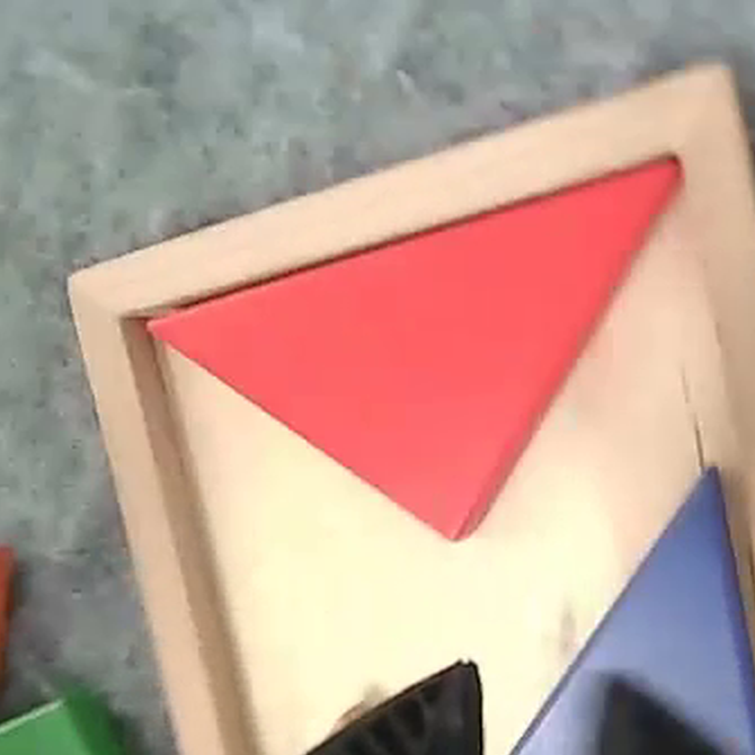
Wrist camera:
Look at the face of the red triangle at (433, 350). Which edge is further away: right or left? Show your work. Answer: Normal (right, down, forward): (-0.44, 0.00, -0.90)
Result: The left edge.
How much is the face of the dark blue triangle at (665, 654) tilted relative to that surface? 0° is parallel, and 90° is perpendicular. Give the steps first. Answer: Normal (right, down, forward): (-0.49, 0.01, -0.87)
Other normal: (-0.44, 0.00, -0.90)
Result: 3°.
